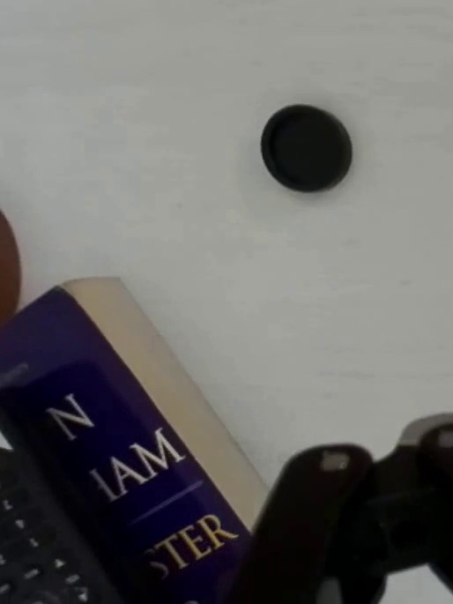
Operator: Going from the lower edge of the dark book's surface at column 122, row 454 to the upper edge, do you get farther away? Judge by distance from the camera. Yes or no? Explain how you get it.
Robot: Normal (right, down, forward): x=-0.45, y=0.15, z=-0.88
Result: No.
